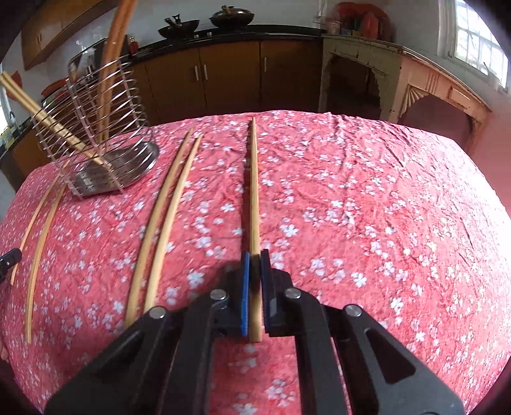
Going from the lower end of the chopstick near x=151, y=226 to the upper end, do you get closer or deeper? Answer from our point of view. Deeper
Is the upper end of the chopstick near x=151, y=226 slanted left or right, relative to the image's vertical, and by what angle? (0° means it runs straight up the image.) 18° right
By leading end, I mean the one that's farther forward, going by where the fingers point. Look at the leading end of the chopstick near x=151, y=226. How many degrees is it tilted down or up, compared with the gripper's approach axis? 36° up
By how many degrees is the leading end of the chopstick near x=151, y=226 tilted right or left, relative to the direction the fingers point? 1° left
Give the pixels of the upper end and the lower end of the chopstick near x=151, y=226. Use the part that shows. x=192, y=130 and x=129, y=327
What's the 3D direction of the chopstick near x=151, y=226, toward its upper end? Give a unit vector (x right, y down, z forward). (-0.01, -0.77, 0.63)
